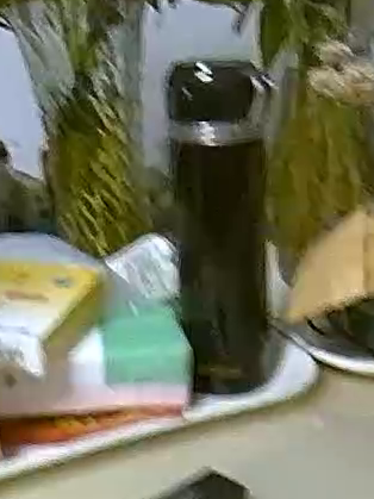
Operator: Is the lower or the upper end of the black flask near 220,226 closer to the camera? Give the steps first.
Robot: Ends: upper 209,60; lower 228,394
Axis, lower to upper (right, down, forward): x=-0.06, y=-0.95, z=-0.30
Result: Upper.
